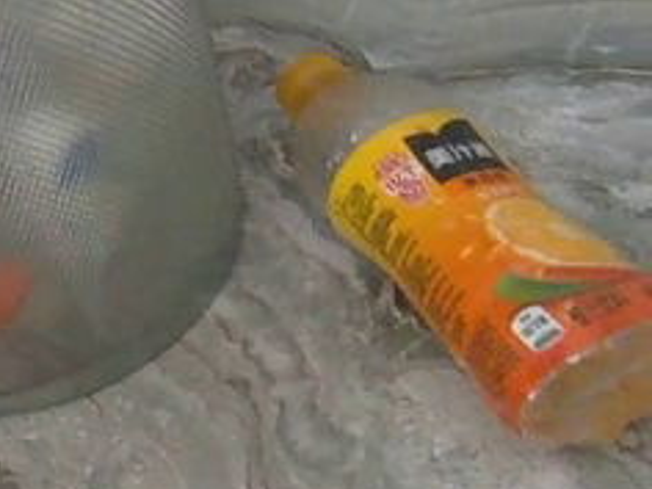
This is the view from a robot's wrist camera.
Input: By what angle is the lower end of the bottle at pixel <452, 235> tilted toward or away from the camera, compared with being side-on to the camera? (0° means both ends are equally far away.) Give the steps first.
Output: Ends: lower <632, 429>; upper <294, 63>
Axis, upper to lower (right, down, forward): x=0.44, y=0.63, z=-0.64
Result: Toward the camera by 39°.
